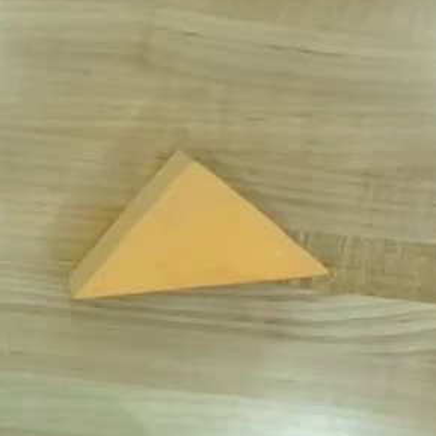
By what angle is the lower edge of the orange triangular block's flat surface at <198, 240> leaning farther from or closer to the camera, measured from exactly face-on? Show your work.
Normal (right, down, forward): (0.16, 0.17, -0.97)
Result: 11° farther from the camera
